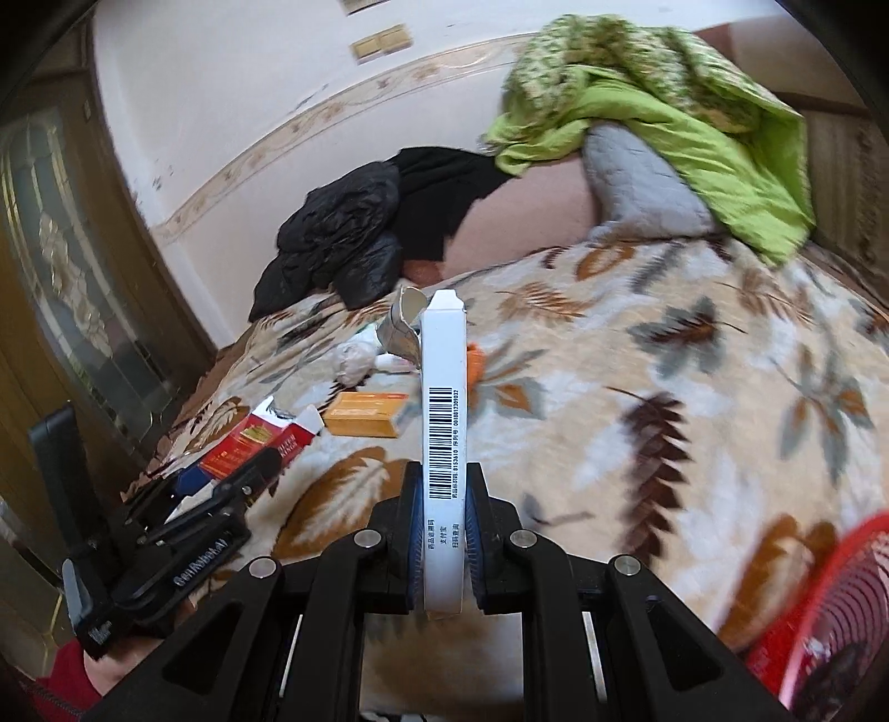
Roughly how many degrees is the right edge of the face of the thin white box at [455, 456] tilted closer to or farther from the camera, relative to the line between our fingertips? 1° closer to the camera.
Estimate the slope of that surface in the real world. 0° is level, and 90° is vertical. 55°.
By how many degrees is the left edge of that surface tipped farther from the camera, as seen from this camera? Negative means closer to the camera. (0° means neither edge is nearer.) -2
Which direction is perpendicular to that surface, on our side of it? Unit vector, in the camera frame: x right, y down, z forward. (0.00, -0.10, -1.00)
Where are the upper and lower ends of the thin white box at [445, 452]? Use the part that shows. [446, 289] and [443, 613]
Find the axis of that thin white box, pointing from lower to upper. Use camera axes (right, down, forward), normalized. (0.01, -1.00, 0.09)
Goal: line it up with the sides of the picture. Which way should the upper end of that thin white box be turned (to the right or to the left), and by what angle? Turn it 1° to the left.
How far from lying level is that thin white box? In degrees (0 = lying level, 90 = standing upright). 48°.
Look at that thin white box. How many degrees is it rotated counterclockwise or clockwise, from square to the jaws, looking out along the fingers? 0°.
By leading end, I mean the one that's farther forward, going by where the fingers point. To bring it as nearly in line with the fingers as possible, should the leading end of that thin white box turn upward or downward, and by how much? Turn it 74° downward.
